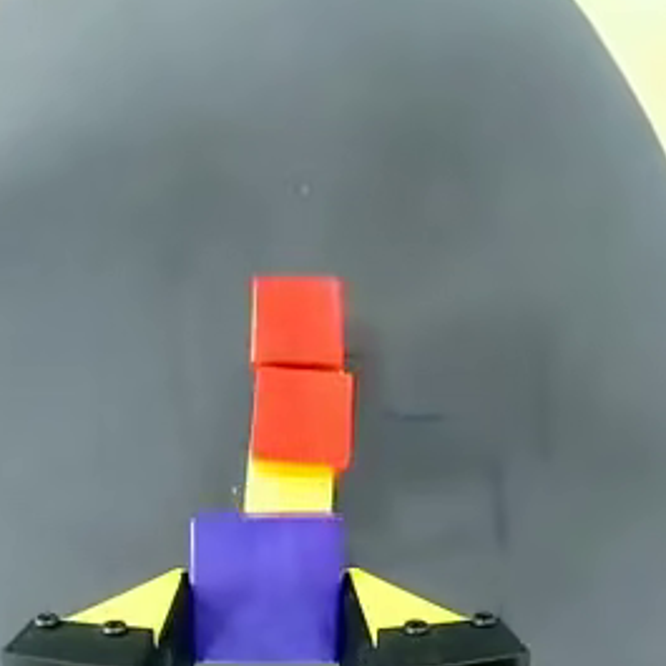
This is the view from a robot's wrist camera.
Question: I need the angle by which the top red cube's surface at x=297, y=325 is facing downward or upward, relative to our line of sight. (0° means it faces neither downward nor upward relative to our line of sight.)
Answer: 23 degrees upward.

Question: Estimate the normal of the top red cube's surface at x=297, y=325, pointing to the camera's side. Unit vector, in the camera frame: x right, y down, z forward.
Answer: x=0.06, y=-0.38, z=-0.92

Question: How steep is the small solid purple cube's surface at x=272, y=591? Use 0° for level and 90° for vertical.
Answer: 7 degrees.

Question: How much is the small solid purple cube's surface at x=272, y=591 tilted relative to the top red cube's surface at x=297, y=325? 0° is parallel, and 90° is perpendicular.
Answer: 7 degrees.

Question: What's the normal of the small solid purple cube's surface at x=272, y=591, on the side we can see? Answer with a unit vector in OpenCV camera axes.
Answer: x=0.11, y=-0.29, z=-0.95

